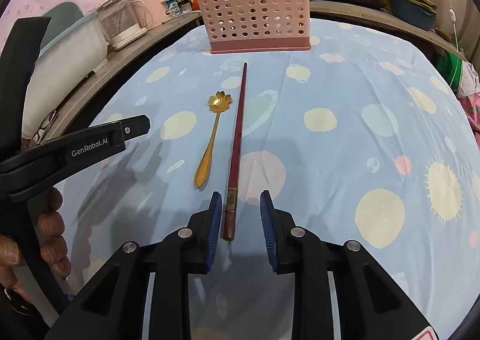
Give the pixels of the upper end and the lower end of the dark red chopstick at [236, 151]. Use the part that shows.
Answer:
[245, 62] and [228, 241]
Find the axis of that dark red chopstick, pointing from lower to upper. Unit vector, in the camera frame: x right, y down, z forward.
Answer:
x=0.07, y=-0.86, z=0.51
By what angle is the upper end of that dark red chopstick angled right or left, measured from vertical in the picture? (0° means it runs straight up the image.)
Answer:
6° right
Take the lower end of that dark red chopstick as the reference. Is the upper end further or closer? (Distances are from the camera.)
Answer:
further
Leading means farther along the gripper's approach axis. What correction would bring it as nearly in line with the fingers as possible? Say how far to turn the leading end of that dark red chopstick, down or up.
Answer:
turn it 39° down
